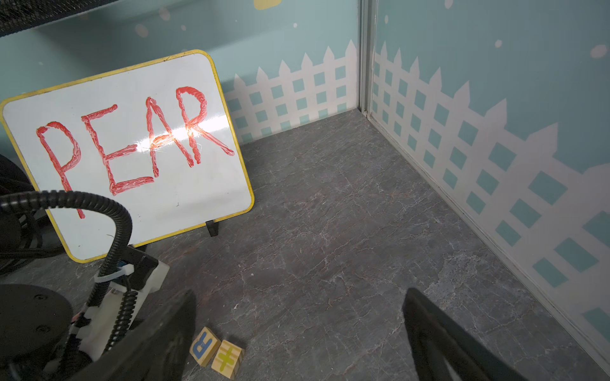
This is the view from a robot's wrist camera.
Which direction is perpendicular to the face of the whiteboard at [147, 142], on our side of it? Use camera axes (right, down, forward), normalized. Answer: [0.14, 0.20, -0.97]
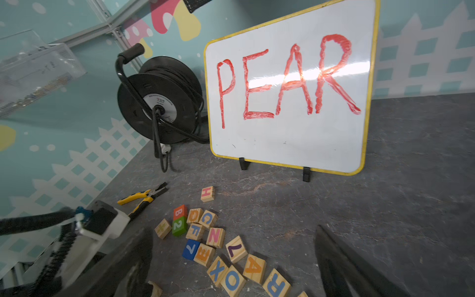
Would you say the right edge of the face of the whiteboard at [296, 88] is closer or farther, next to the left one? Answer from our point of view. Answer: closer
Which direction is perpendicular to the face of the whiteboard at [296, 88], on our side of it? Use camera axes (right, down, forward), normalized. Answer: [-0.51, 0.22, -0.83]
